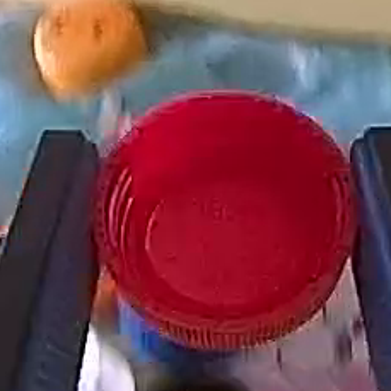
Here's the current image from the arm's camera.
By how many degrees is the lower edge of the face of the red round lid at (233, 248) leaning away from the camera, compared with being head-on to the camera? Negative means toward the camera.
-19
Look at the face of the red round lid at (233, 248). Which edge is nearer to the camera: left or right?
the right edge
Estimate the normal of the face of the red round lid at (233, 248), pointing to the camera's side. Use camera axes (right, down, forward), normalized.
x=-0.22, y=-0.36, z=-0.91
